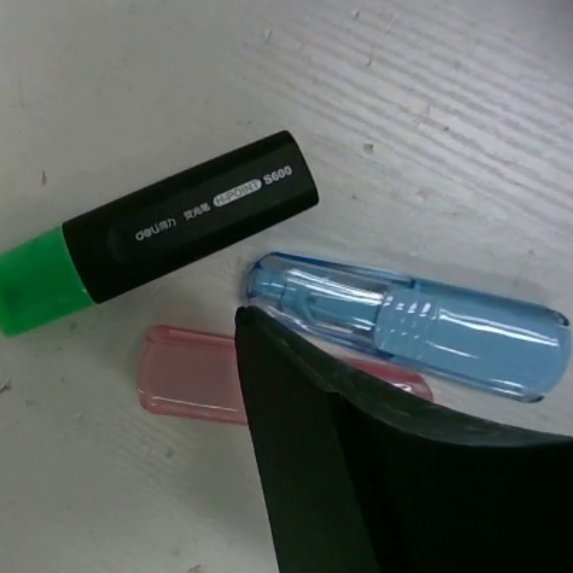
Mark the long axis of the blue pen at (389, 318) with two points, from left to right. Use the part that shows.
(248, 278) and (566, 368)
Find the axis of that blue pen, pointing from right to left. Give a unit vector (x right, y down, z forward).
[-0.96, -0.27, -0.07]
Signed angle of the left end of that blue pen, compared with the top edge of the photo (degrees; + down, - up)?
-16
